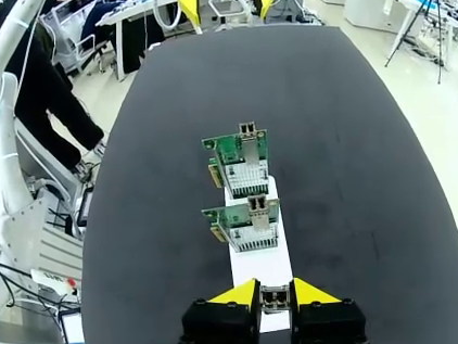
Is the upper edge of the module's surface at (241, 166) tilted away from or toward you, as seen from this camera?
toward
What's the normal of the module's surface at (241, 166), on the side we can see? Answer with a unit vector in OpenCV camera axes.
(0.07, 0.82, -0.58)
